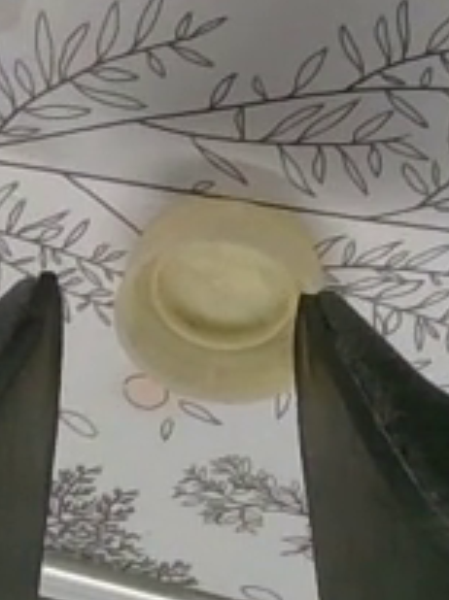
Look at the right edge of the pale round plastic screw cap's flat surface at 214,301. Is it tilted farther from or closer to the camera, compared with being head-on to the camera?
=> Closer to the camera.
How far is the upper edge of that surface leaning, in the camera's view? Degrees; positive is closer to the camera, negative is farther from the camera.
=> 31
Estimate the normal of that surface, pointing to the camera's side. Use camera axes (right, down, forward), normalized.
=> (-0.13, 0.51, -0.85)
